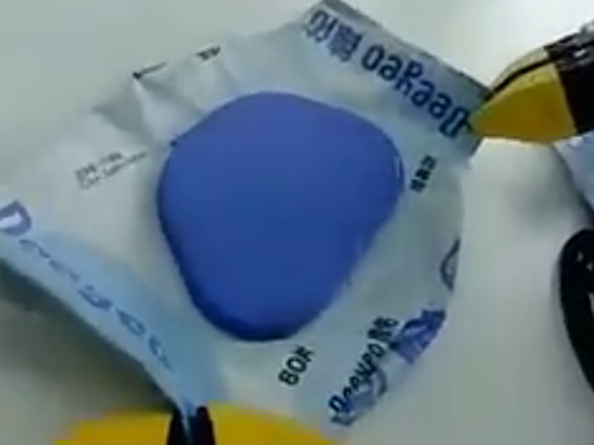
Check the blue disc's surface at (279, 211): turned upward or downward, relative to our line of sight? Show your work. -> Normal (right, down, forward): (0.40, -0.48, -0.78)
Result: Up
